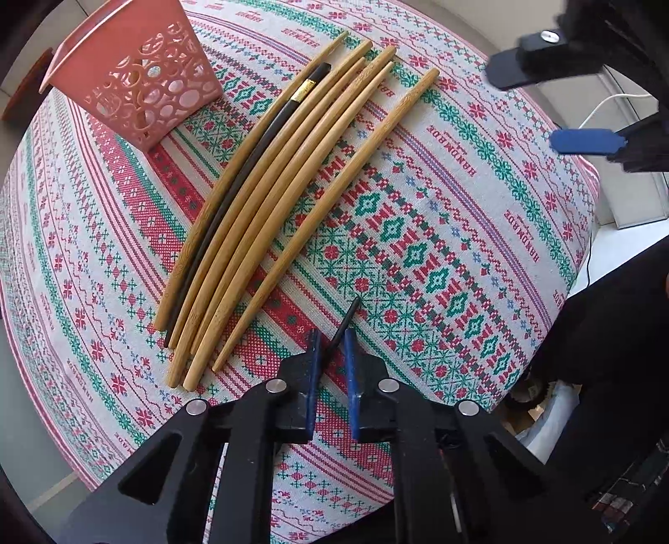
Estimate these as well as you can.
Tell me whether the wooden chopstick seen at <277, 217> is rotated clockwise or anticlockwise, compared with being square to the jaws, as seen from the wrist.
clockwise
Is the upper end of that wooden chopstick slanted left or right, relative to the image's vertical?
right
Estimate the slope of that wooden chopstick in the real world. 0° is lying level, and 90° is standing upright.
1 degree
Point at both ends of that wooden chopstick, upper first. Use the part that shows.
<393, 63> and <188, 390>
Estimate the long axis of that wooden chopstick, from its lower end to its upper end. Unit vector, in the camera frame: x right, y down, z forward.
x=0.51, y=-0.86, z=0.05
